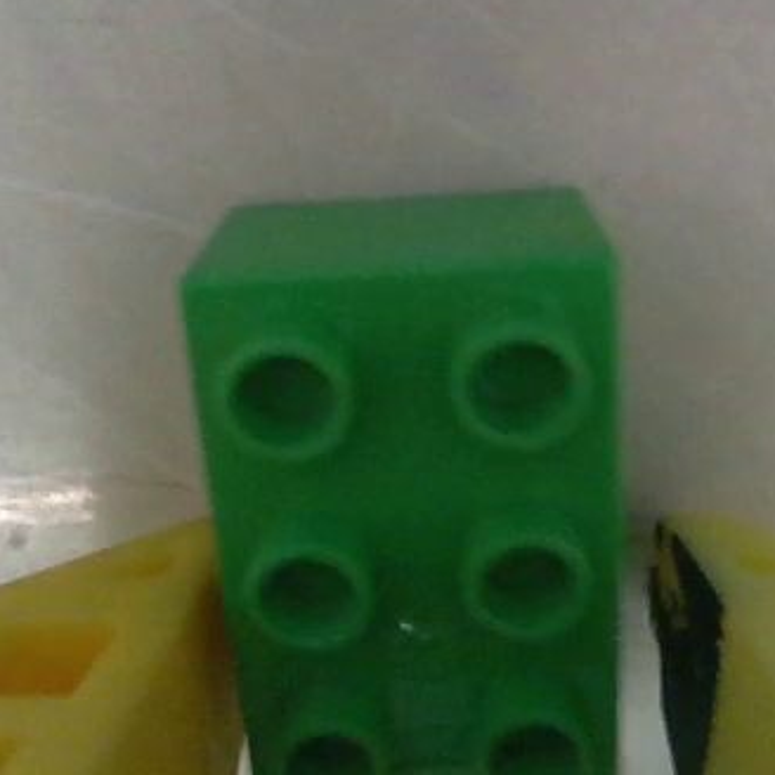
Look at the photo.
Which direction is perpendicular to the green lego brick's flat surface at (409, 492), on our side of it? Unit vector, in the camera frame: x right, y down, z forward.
x=-0.02, y=0.43, z=-0.90
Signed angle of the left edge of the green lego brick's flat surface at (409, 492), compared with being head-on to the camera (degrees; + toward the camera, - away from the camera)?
0
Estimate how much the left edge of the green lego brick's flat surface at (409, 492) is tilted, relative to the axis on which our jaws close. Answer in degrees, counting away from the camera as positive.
-2
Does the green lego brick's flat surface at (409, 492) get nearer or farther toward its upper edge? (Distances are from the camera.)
nearer
